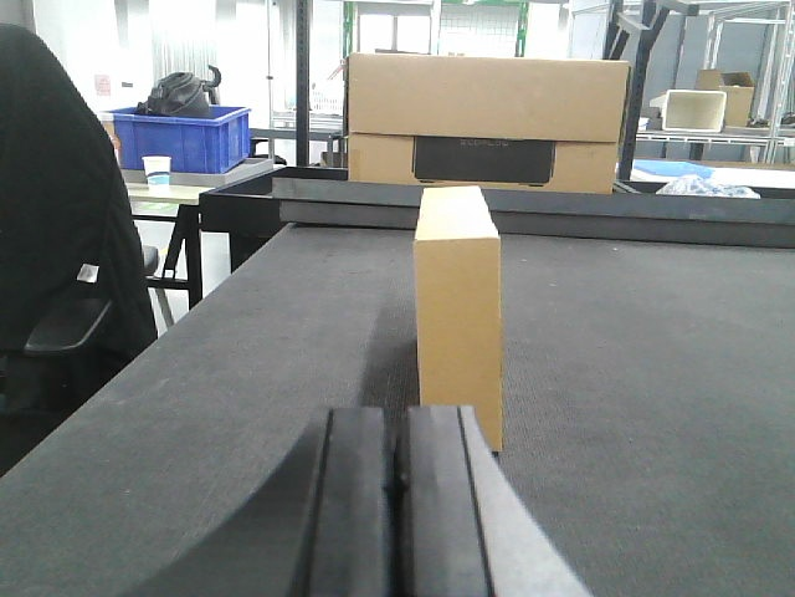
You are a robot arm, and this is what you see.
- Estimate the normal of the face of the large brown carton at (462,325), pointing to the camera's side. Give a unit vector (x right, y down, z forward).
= x=0.01, y=0.31, z=-0.95
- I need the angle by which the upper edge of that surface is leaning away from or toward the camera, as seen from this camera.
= 21° toward
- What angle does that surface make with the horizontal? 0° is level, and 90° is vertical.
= 89°
